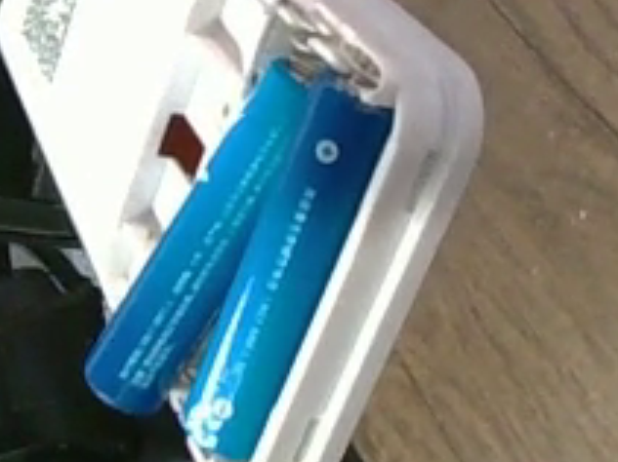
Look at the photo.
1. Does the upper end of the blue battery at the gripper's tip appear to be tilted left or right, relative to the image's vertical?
Right.
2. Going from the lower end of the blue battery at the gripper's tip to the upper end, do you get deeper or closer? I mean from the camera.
Closer.
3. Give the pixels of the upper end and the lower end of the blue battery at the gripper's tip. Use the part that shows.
363,92 and 209,453
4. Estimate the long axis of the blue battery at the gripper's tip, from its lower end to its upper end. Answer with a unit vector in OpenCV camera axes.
x=0.37, y=-0.85, z=-0.38
